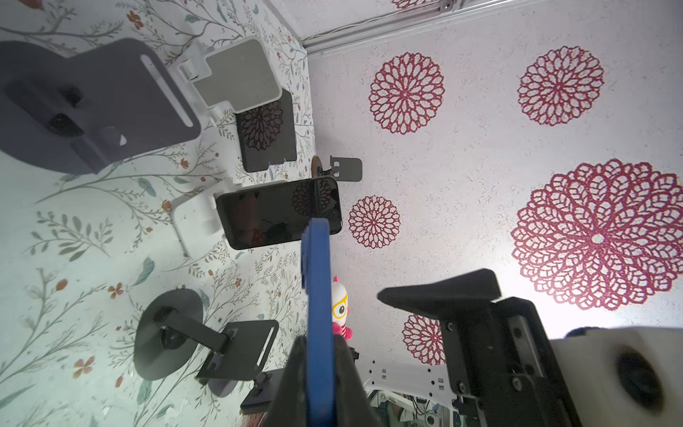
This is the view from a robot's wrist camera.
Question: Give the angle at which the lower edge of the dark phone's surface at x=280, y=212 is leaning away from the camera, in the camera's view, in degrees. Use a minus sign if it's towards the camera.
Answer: 24

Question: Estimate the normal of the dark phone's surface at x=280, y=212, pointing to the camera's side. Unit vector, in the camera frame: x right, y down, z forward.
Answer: [0.11, 0.40, -0.91]

